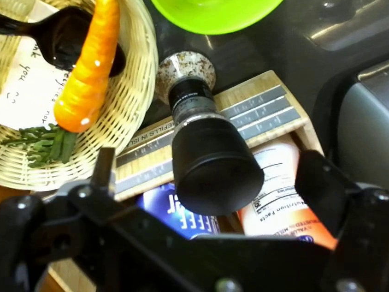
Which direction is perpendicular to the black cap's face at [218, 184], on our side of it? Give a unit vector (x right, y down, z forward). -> [0.17, 0.60, -0.78]
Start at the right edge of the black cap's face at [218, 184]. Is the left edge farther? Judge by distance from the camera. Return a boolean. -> False
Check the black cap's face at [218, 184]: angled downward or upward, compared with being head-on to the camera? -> Down
